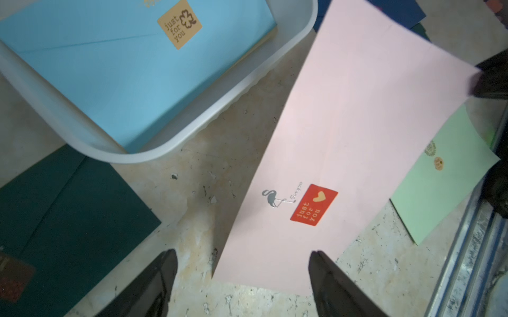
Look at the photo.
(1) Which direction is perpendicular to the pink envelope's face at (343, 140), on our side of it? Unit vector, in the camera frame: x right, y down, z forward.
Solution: (0.14, 0.44, -0.89)
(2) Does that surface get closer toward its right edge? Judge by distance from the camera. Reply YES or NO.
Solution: NO
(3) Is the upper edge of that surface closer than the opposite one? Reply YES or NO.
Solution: YES
